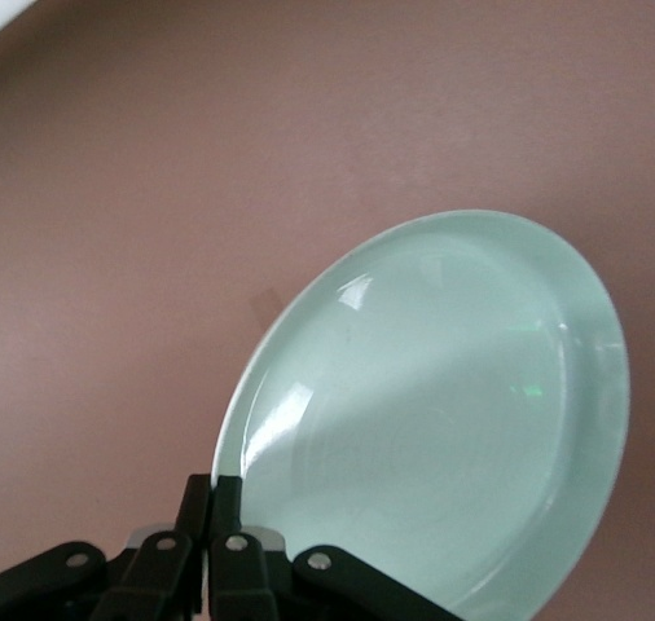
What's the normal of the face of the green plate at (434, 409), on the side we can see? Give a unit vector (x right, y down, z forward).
(0.38, 0.19, -0.91)
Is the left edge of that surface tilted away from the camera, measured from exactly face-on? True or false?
false
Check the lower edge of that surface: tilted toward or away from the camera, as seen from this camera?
away from the camera
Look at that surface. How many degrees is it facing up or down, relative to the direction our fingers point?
7 degrees down
